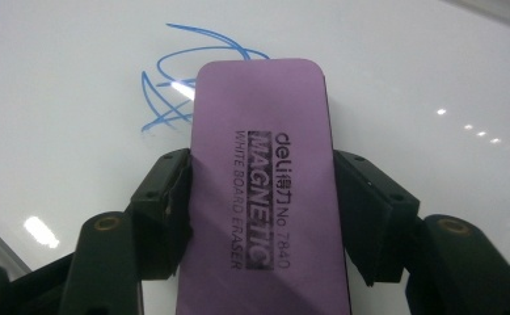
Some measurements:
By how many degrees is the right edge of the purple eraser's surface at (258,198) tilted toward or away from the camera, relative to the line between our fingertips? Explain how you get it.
Normal (right, down, forward): (0.00, -0.29, -0.96)
Line between the fingertips: (1.00, 0.01, 0.09)
Result: 5 degrees toward

